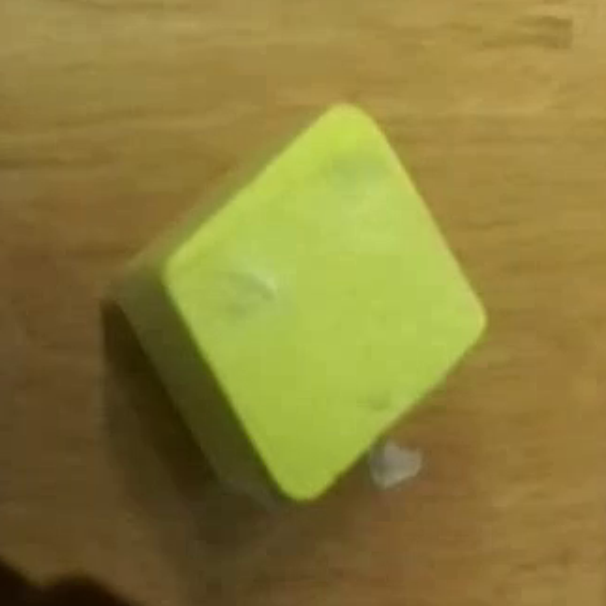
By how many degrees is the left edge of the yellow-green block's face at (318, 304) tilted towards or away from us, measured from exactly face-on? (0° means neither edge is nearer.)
Towards by 21 degrees

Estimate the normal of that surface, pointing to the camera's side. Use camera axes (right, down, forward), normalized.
x=0.34, y=-0.02, z=-0.94

